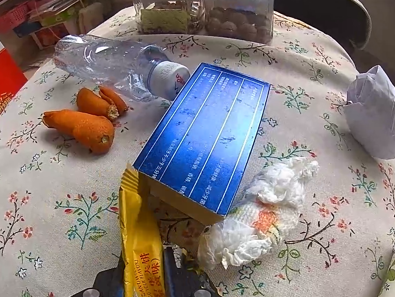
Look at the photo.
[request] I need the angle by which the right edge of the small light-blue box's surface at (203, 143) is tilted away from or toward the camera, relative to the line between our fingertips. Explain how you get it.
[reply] Normal (right, down, forward): (0.00, -0.57, -0.82)
Line between the fingertips: (0.97, 0.03, 0.22)
Result: Toward the camera by 12 deg.
